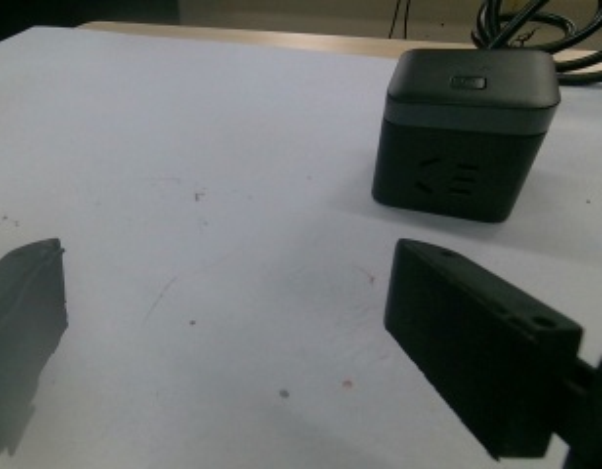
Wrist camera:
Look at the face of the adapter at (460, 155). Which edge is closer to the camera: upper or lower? Upper
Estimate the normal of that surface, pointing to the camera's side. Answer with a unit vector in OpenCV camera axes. [-0.29, 0.63, -0.72]
